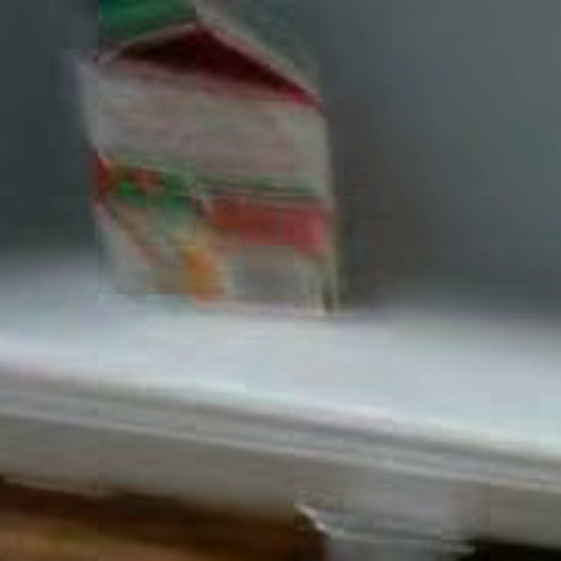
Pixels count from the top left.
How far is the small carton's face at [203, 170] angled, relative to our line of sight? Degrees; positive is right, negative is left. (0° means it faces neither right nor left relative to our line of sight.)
-9
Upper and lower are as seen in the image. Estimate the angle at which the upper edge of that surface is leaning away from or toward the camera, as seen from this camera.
toward by 13 degrees
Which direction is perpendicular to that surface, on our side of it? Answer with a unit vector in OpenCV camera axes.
(-0.11, 0.29, -0.95)
